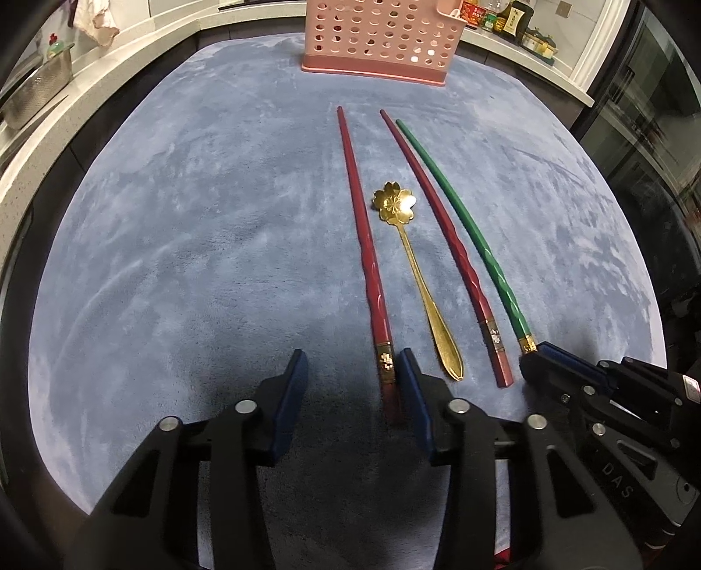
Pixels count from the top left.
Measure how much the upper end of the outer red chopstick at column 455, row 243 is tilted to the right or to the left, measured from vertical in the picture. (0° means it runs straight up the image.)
24 degrees to the left
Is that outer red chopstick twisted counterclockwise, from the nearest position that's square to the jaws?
Yes
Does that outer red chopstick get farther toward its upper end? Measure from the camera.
Yes
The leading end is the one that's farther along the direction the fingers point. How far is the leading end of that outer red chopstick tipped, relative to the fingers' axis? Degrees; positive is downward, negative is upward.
-52
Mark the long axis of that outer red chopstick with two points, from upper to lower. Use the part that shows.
column 381, row 110 and column 506, row 387
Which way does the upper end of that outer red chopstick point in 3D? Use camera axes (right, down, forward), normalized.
[-0.24, -0.90, 0.37]
